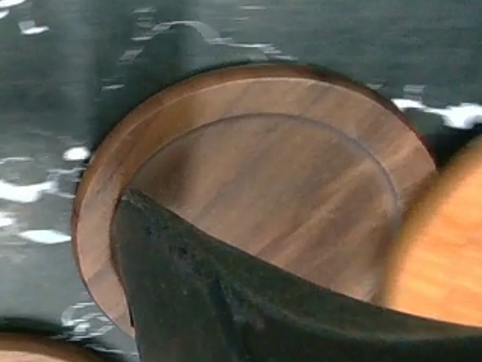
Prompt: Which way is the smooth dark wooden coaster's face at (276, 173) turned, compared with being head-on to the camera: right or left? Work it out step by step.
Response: Normal (right, down, forward): (0.19, 0.47, -0.86)
Result: right

